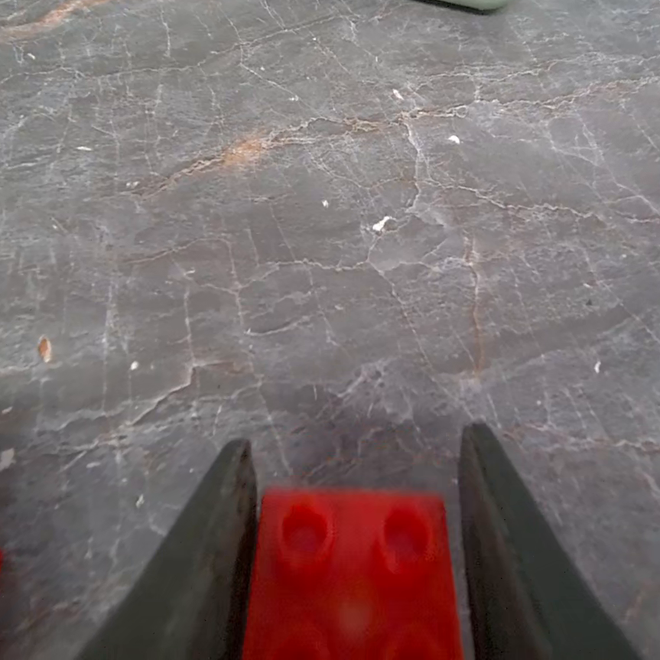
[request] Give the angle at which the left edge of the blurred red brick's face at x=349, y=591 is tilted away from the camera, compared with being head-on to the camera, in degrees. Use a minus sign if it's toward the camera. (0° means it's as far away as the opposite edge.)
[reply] -2
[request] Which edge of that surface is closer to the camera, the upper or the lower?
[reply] The lower edge
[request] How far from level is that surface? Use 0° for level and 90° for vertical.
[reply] 8 degrees
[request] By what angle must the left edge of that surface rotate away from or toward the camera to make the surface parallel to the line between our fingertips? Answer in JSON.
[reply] {"turn": "away", "degrees": 2}
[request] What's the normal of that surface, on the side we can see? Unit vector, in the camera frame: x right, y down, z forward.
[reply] (0.00, -0.53, -0.85)
